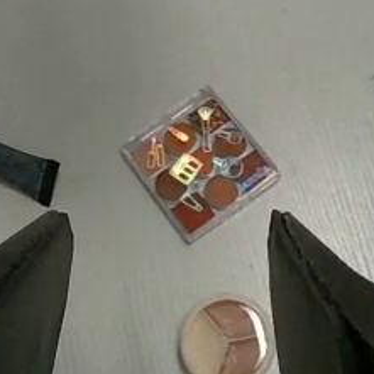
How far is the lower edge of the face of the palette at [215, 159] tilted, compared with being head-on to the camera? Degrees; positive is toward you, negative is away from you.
22
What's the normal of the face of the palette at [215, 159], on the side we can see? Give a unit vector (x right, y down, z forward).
(-0.08, -0.34, -0.94)
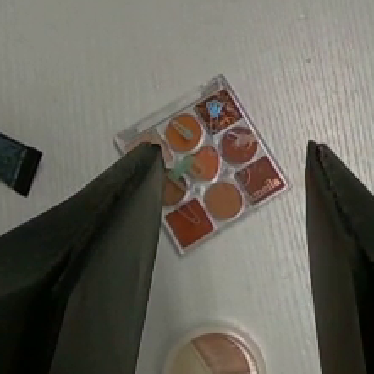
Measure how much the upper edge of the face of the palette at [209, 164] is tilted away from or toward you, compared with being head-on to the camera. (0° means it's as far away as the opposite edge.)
9 degrees away from me.
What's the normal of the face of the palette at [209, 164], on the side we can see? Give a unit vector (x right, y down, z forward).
(-0.08, -0.12, -0.99)
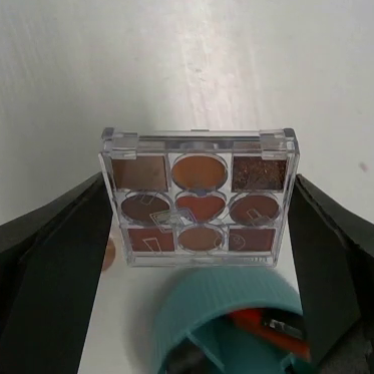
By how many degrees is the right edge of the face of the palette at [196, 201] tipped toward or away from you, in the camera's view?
3 degrees toward me.
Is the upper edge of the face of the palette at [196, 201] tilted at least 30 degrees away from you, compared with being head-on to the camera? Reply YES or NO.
NO
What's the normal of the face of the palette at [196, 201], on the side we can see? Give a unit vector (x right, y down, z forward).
(-0.05, 0.71, -0.70)
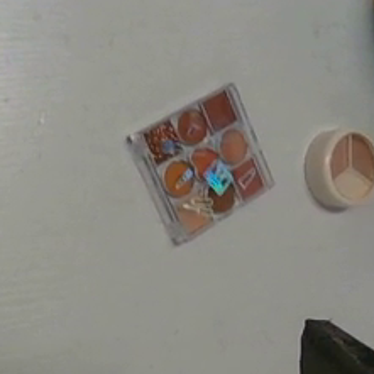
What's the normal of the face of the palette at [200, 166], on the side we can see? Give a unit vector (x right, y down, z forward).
(0.54, -0.03, -0.84)
